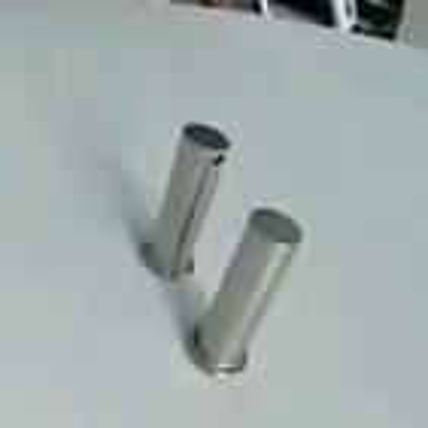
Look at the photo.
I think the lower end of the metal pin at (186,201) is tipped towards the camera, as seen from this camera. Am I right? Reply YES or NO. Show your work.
Ends: lower (160,277); upper (208,126)
Axis, upper to lower (right, down, forward): [-0.32, 0.81, 0.49]
Result: NO
